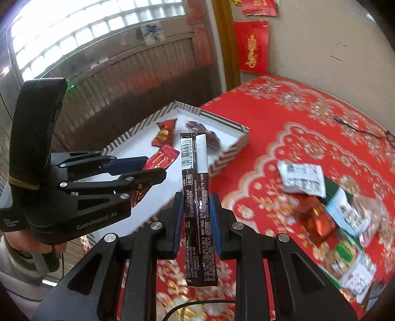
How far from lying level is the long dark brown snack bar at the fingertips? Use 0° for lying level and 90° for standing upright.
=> 13 degrees.
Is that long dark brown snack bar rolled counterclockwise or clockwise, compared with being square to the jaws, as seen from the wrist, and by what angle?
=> Counterclockwise by 4 degrees.
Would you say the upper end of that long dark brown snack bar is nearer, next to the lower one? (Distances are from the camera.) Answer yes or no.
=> No.
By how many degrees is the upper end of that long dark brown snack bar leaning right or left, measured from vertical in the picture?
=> Left by 3 degrees.
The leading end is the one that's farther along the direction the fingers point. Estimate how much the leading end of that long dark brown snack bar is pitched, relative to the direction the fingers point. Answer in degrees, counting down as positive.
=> -46
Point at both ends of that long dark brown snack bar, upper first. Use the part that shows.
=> x=193, y=132 and x=201, y=286
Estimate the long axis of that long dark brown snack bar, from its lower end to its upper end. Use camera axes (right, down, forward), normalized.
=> x=-0.06, y=-0.87, z=0.49
